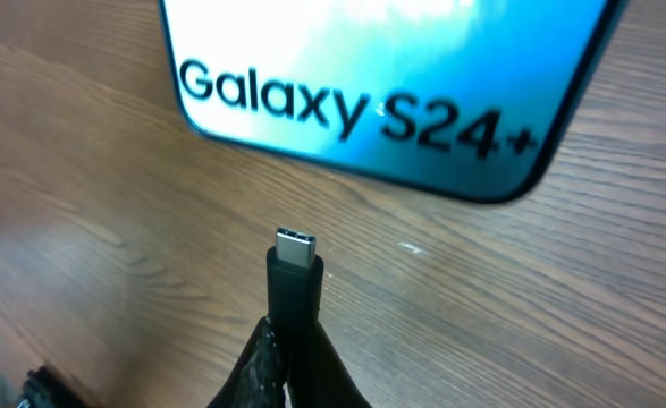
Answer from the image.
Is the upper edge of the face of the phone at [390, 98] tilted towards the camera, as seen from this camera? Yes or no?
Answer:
Yes
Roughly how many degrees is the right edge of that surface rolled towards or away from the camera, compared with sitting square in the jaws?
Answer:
24° towards the camera
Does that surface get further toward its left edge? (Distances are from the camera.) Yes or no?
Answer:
Yes
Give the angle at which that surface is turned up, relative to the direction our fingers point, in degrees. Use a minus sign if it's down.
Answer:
-7
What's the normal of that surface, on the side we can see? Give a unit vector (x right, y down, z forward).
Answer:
x=-0.34, y=0.48, z=-0.81
